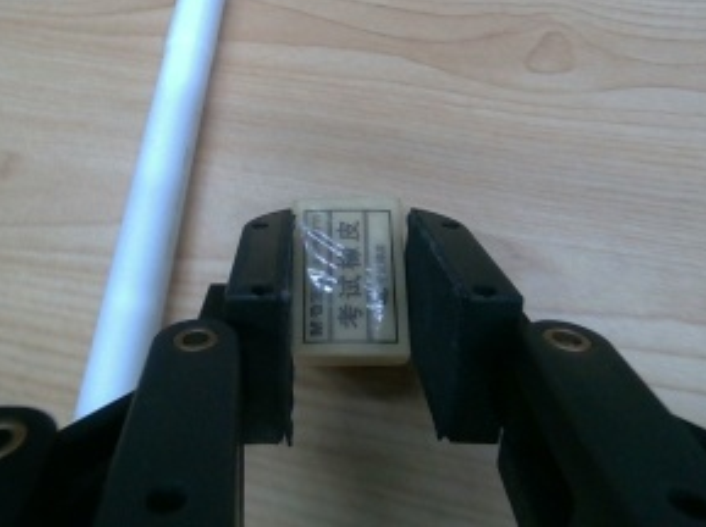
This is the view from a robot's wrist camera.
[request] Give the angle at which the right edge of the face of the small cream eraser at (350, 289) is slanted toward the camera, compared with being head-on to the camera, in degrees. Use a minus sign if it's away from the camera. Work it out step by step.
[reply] Normal (right, down, forward): [0.07, -0.30, -0.95]
Result: -4
